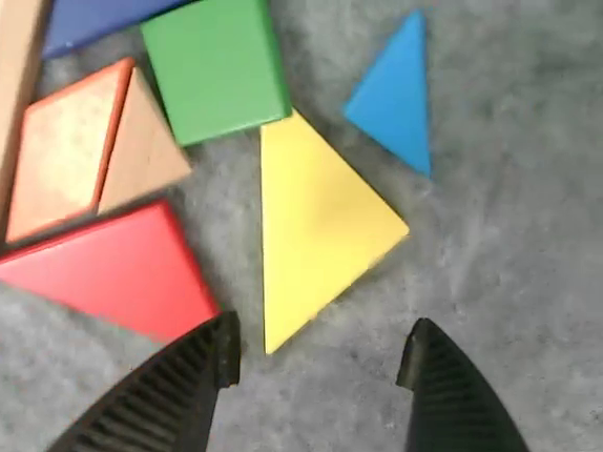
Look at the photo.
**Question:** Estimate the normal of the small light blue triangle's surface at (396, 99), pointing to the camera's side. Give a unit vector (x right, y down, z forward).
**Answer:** x=0.04, y=0.33, z=-0.94

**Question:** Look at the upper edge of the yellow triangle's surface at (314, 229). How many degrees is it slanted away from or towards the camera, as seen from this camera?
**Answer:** Towards by 19 deg.

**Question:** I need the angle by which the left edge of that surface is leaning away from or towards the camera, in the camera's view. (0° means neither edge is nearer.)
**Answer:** Towards by 3 deg.

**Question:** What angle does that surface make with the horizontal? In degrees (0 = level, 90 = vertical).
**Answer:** 3 deg.

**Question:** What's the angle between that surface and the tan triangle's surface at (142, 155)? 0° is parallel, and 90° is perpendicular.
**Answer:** 8 deg.

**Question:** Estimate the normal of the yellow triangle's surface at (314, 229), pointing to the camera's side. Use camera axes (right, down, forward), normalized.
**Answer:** x=0.02, y=0.31, z=-0.95

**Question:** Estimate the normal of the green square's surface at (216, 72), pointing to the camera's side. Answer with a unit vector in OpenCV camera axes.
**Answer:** x=-0.09, y=0.30, z=-0.95

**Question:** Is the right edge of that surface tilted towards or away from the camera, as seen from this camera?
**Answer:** Towards.

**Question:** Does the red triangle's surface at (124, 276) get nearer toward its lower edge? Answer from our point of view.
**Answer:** Nope.

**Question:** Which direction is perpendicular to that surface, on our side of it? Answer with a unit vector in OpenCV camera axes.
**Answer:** x=0.06, y=0.35, z=-0.93

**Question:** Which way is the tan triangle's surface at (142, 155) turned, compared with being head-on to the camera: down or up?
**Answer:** Down.

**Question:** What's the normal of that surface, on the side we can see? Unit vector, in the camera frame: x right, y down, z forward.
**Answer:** x=0.10, y=0.41, z=-0.91

